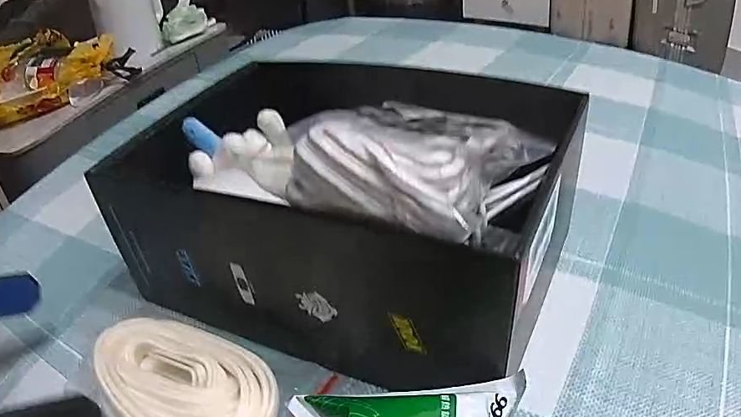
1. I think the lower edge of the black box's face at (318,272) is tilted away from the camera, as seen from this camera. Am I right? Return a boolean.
True
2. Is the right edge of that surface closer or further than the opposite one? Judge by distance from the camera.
Closer
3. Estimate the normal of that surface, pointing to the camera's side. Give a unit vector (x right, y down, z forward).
[-0.46, 0.52, -0.71]
